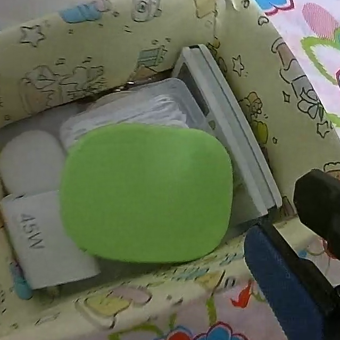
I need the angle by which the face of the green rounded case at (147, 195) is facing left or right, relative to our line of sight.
7° right
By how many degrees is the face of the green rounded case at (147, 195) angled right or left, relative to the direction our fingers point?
1° left
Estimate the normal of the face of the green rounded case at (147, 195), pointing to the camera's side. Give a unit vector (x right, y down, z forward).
(0.20, -0.03, -0.98)
